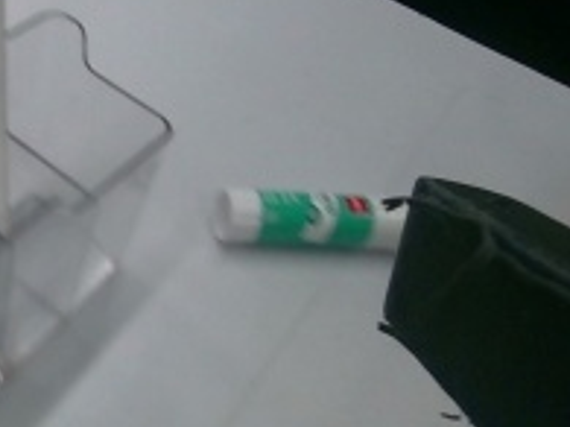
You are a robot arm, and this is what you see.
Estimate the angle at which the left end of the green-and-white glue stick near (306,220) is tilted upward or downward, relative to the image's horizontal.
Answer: 3 degrees upward
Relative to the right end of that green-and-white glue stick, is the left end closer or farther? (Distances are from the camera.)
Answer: closer
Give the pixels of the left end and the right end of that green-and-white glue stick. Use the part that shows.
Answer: (215,216) and (406,225)
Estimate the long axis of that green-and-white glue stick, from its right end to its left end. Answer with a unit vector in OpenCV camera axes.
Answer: (-0.90, -0.06, -0.42)
